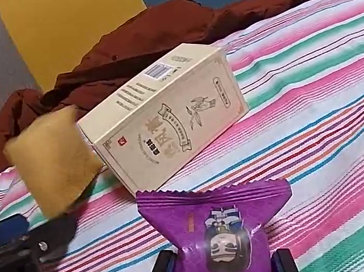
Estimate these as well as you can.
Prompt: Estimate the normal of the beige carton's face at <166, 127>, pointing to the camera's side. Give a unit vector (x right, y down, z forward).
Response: (0.46, 0.24, -0.85)

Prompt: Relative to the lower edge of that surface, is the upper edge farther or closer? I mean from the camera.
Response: closer

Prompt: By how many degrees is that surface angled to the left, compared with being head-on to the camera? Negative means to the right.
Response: -26

